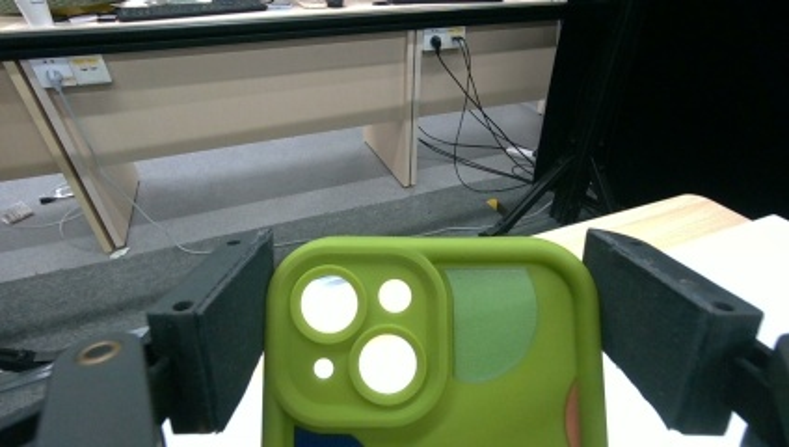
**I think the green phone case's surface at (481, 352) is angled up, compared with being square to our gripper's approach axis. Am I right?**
yes

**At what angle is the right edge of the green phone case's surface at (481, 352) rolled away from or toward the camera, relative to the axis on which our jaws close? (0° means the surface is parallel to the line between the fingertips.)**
2° away

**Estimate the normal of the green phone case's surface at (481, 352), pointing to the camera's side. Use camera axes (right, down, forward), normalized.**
(0.04, -0.07, -1.00)

